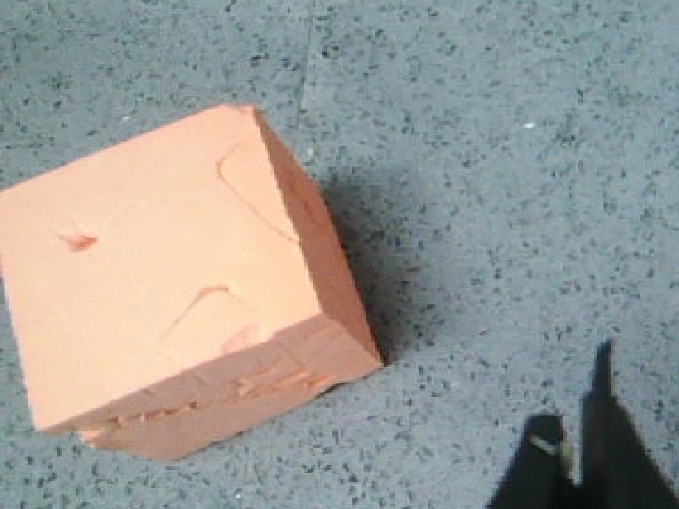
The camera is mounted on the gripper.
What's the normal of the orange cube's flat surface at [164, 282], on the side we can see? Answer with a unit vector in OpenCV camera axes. x=-0.26, y=-0.34, z=-0.90
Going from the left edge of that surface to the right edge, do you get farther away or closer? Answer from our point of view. closer
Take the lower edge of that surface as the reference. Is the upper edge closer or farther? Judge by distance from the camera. farther
